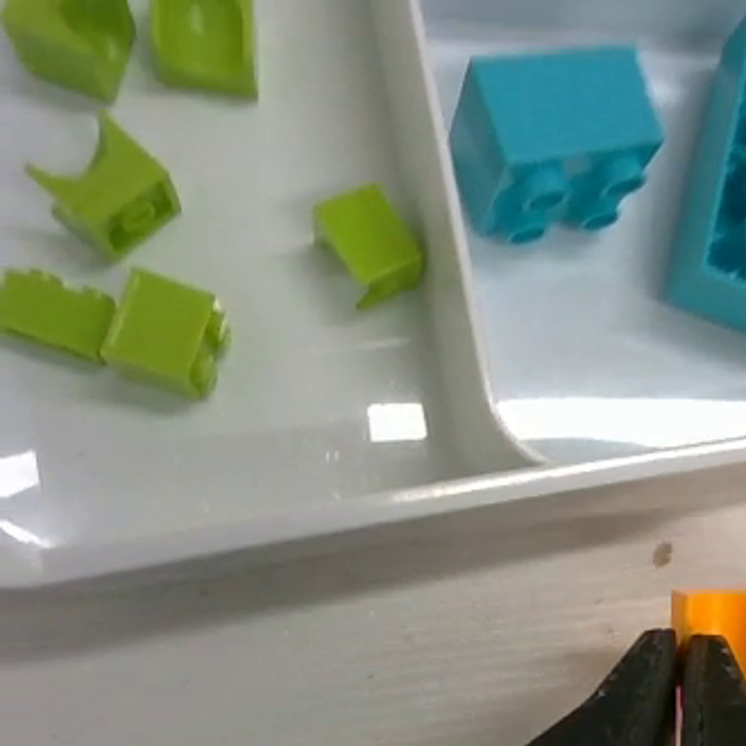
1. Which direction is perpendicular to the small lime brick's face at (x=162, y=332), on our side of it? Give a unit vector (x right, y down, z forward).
x=0.04, y=-0.21, z=-0.98
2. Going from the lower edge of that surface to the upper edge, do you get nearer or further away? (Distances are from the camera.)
further away
